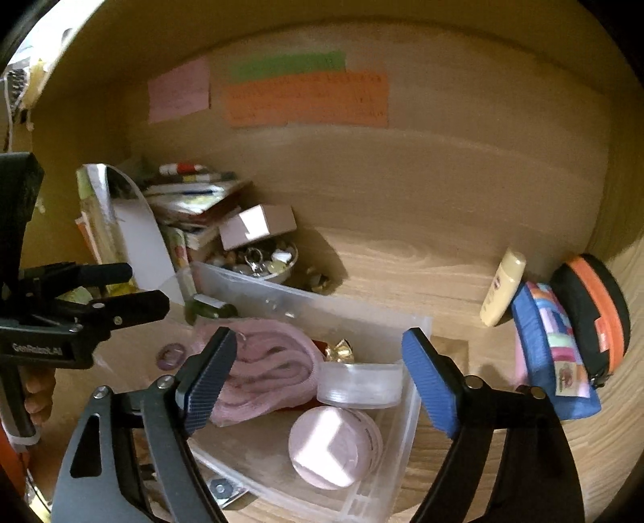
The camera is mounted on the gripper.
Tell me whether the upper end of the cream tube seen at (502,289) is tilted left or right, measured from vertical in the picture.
Right
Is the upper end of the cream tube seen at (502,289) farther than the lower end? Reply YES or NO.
NO
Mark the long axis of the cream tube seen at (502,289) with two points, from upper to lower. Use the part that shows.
(517,251) and (485,325)
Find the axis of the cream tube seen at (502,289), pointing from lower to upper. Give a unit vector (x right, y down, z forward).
(-0.03, -0.84, -0.54)
